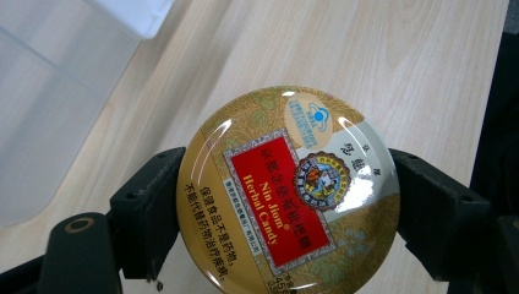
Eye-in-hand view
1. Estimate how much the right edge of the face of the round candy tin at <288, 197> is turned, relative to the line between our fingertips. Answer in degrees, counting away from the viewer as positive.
0
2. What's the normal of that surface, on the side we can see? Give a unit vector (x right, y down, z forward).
x=0.00, y=-0.10, z=-1.00
